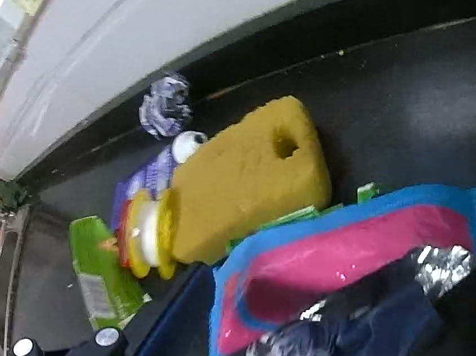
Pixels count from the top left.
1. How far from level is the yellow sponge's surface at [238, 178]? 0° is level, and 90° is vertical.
5°.
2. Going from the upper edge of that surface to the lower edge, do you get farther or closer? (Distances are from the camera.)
Closer.
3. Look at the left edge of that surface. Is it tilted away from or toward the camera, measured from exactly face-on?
Away from the camera.
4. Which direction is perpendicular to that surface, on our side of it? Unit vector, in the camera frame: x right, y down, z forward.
[-0.64, -0.33, -0.69]
